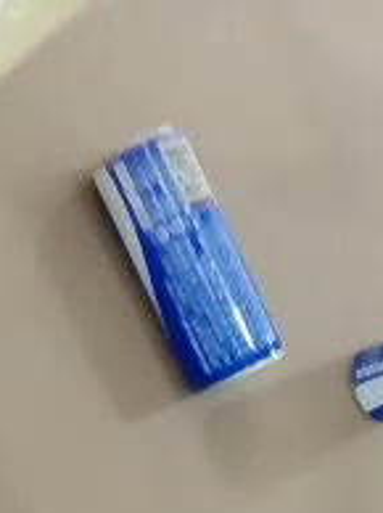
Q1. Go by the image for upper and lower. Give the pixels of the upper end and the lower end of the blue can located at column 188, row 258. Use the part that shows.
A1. column 136, row 142 and column 240, row 374

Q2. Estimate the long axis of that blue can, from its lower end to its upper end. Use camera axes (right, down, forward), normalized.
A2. (-0.41, -0.91, 0.10)

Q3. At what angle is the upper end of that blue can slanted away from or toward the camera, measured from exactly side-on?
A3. 6° away

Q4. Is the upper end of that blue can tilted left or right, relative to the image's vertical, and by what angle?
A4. 24° left

